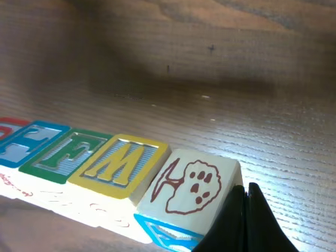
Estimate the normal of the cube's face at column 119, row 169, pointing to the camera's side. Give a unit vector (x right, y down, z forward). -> (-0.29, -0.78, -0.56)
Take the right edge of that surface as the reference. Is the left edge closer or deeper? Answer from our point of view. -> Deeper.
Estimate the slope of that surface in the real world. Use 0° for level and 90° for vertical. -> 57 degrees.
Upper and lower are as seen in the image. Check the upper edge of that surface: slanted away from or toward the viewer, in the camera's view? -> Away.
